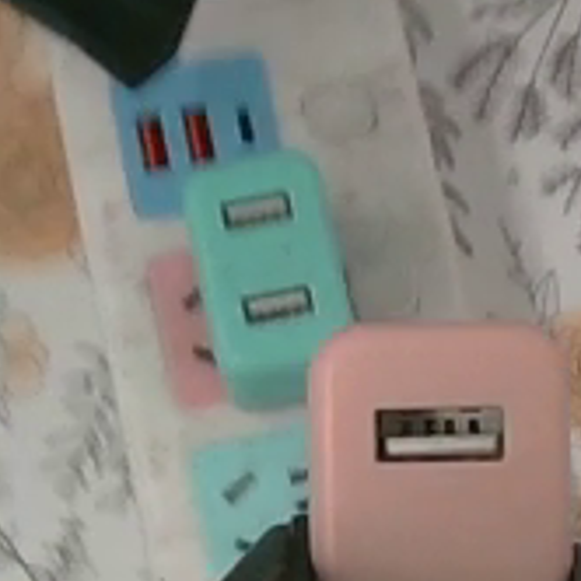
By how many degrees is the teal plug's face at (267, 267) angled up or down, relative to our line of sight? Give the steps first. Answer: Normal (right, down, forward): [0.00, -0.24, -0.97]
Result: 15 degrees up
